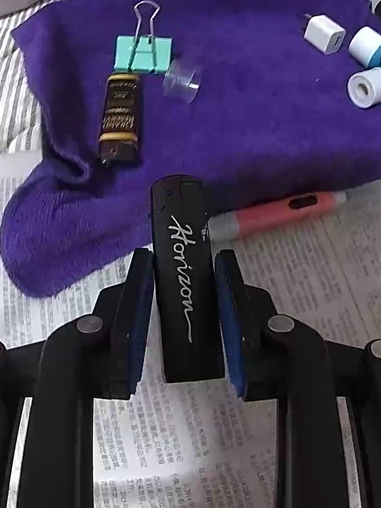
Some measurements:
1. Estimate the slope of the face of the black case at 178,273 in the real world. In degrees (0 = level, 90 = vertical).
6°
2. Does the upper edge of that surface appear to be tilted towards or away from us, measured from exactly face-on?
away
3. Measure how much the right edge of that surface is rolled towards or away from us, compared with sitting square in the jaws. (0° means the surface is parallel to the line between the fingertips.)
1° towards
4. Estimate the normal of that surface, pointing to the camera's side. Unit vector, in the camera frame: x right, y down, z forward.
x=0.02, y=-0.38, z=-0.92
